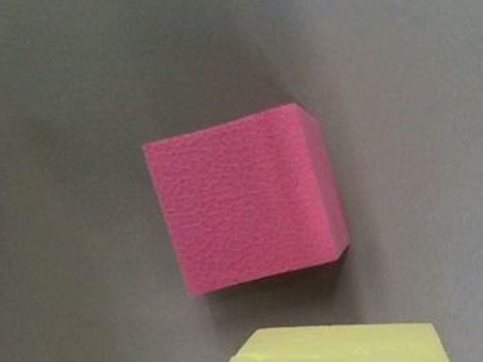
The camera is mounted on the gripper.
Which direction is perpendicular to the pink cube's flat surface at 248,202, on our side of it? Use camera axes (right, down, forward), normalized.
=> [-0.27, -0.03, -0.96]
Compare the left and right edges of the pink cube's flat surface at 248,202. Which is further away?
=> Left
